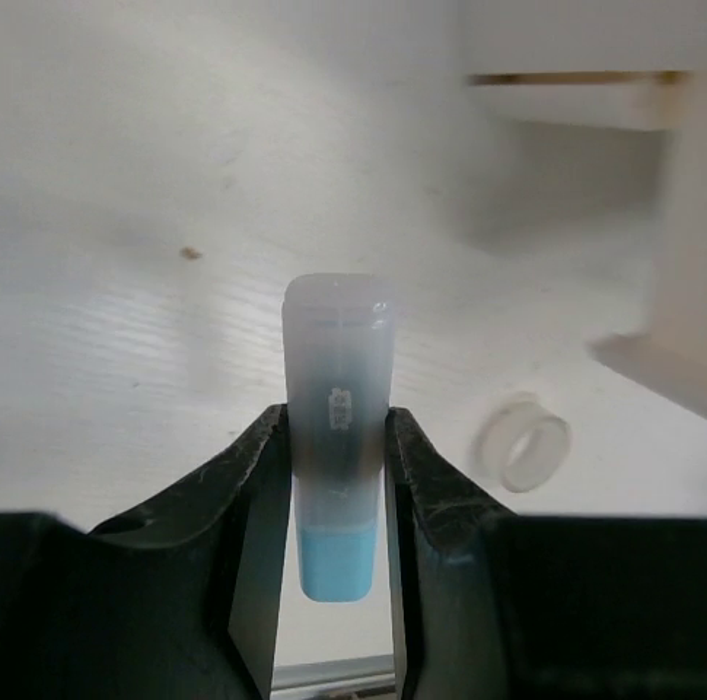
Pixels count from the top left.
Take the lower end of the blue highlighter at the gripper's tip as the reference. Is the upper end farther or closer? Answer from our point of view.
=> closer
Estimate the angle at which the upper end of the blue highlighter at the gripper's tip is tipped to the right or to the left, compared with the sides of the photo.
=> 1° left
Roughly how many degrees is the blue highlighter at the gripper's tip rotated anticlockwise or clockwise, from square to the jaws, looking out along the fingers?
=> 0°
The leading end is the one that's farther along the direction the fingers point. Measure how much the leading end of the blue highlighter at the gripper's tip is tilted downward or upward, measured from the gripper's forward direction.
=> 66° up
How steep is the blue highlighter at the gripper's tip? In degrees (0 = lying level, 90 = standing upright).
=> 4°
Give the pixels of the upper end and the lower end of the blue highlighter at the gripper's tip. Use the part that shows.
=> x=330, y=274 and x=338, y=602
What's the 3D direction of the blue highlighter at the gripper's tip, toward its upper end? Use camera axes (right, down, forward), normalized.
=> (0.00, -0.90, -0.44)
